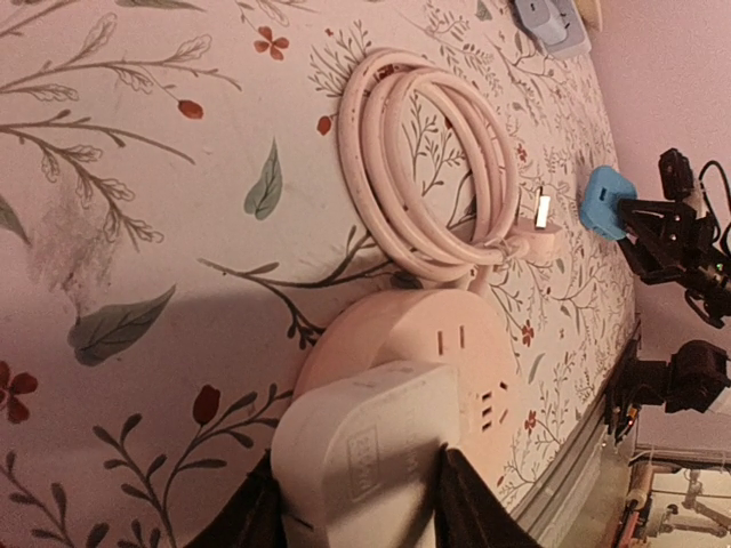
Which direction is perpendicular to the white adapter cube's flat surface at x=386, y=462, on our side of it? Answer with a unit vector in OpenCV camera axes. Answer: x=0.71, y=-0.06, z=-0.70
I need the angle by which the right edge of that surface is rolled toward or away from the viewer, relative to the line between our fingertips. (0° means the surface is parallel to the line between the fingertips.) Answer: away from the viewer by 45 degrees
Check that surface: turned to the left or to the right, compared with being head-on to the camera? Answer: to the right
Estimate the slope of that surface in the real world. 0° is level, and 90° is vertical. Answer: 3 degrees
